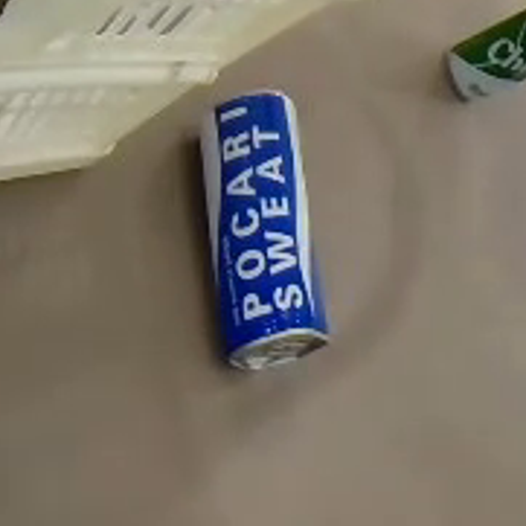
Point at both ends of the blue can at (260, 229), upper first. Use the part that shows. (247, 93) and (278, 364)
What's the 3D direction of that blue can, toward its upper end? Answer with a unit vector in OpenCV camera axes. x=-0.15, y=-0.93, z=0.35
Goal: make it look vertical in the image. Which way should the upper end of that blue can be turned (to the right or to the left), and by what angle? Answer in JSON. {"turn": "right", "degrees": 6}
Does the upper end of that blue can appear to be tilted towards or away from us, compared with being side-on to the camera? away
